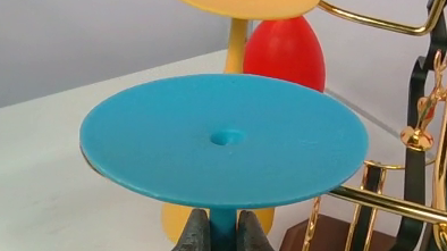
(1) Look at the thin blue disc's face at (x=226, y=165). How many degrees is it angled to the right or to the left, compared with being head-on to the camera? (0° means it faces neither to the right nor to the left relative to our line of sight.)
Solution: To the right by 3 deg.
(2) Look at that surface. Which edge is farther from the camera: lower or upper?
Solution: The upper edge.
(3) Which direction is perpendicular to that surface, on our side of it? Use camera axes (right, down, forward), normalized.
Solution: [0.03, -0.86, -0.52]
